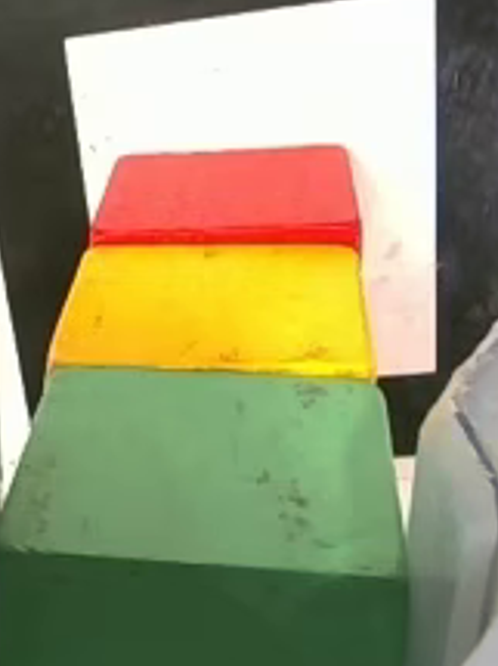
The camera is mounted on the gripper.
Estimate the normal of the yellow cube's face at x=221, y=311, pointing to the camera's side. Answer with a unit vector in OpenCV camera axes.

[0.01, -0.90, -0.43]

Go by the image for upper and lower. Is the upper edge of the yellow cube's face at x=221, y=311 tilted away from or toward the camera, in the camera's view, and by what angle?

Away from the camera by 66 degrees.

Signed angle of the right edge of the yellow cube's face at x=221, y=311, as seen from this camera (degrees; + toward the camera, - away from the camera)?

0

